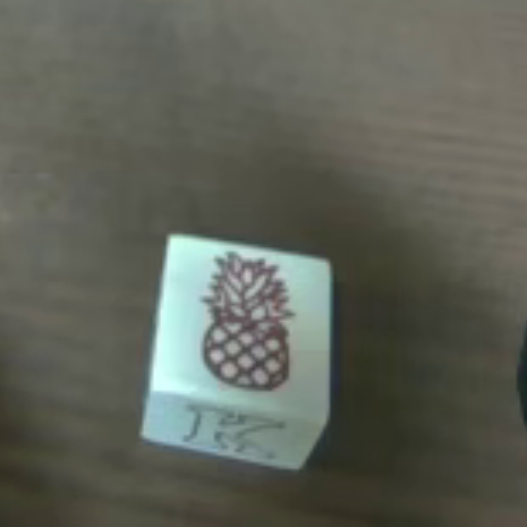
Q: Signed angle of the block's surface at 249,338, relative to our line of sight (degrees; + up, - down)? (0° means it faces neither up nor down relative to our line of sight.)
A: 22
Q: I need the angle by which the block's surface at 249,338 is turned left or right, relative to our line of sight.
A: right by 9 degrees
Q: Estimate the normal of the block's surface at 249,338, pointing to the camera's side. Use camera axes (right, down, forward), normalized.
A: (0.16, -0.42, -0.89)
